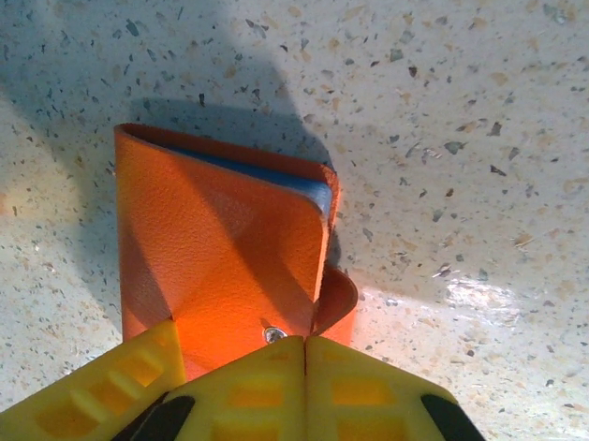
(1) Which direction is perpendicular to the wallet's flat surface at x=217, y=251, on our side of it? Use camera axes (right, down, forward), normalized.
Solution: (-0.37, 0.34, -0.87)
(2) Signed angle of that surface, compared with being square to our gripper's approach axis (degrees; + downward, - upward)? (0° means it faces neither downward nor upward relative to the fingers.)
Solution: -6
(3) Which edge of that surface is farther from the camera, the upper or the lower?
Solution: lower
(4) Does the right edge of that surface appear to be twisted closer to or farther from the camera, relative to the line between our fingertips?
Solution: closer
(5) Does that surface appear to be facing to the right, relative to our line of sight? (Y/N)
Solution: N
